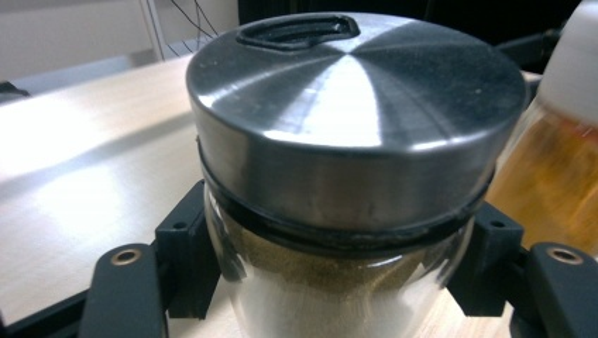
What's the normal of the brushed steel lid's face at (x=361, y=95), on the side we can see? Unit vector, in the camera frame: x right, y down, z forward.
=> x=-0.01, y=-0.71, z=-0.70
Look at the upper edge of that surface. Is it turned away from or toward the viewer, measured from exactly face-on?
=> Away
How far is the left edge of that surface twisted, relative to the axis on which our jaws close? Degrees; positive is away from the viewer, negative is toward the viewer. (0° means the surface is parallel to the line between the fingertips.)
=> 1
